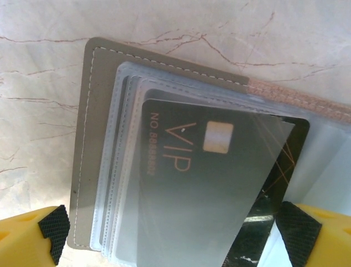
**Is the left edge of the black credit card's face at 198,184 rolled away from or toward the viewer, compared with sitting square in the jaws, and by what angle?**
Away by 3 degrees.

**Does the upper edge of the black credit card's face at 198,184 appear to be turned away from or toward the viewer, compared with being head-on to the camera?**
Toward.

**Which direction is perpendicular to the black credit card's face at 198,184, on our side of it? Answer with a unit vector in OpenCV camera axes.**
x=-0.04, y=0.31, z=-0.95

